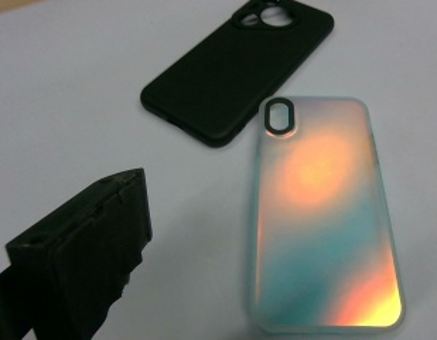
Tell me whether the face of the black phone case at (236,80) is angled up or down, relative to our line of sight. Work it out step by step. Normal (right, down, forward): [-0.12, -0.50, -0.85]
Result: Up.
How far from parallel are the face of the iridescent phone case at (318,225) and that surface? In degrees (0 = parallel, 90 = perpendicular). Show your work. Normal (right, down, forward): [-0.18, -0.49, -0.86]
Other normal: [-0.12, -0.50, -0.85]
Result: 3 deg.
